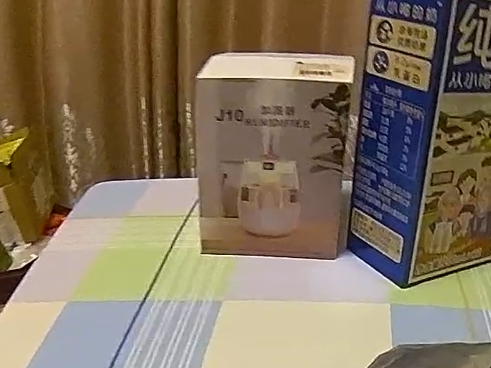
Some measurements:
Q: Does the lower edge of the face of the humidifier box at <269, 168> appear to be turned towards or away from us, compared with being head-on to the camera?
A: Away from us.
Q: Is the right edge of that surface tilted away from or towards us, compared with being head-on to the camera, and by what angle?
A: 7° towards us.
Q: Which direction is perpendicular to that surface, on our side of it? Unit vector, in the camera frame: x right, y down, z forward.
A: [-0.15, 0.37, -0.91]
